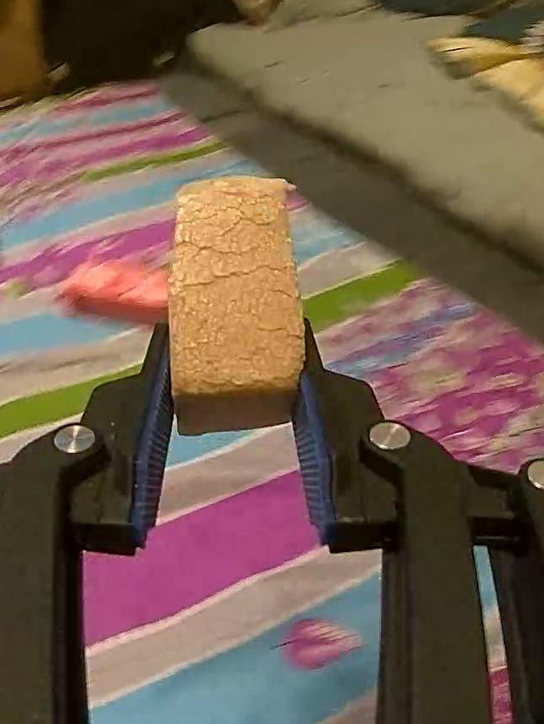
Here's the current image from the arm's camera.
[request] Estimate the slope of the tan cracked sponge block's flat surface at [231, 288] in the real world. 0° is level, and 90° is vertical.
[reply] 30°
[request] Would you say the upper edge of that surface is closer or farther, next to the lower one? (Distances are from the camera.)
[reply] Farther
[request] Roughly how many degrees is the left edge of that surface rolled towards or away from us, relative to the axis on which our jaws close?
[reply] 3° away
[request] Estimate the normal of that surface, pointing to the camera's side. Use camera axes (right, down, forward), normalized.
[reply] [0.03, -0.25, -0.97]
